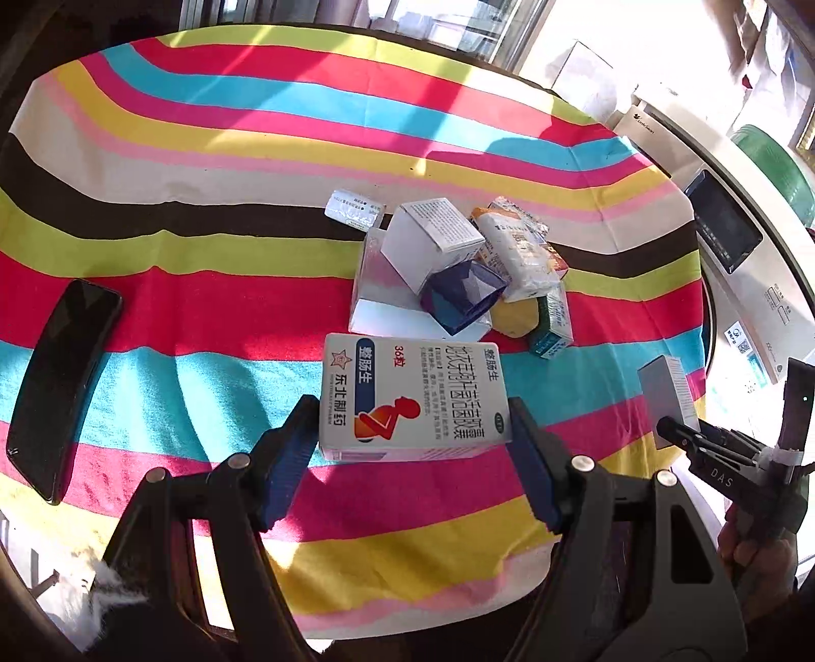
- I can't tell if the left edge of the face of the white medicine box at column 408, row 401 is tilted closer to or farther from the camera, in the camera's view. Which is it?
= Closer.
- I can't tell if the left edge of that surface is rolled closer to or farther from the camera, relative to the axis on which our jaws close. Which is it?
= Closer.
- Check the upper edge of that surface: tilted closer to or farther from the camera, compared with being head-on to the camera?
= Farther.
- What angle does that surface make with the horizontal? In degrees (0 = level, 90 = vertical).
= 9 deg.
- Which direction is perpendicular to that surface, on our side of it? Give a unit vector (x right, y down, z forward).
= [0.17, -0.46, -0.87]
